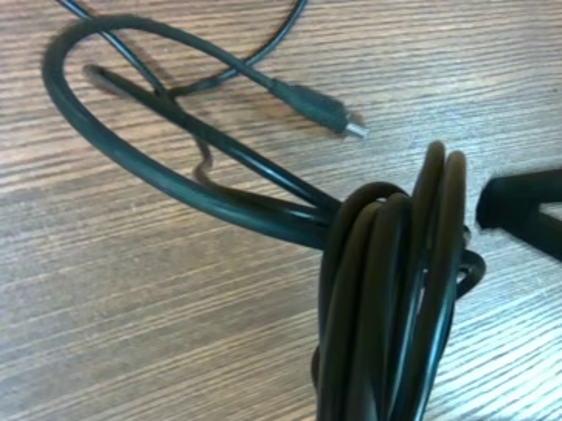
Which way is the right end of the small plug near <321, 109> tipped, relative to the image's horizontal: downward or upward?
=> Downward.
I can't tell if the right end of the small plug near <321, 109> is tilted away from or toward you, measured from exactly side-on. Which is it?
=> Away from me.
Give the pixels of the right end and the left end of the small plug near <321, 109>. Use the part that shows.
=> <367, 134> and <273, 84>
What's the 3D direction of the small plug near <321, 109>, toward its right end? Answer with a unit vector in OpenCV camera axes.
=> x=0.88, y=0.35, z=0.32
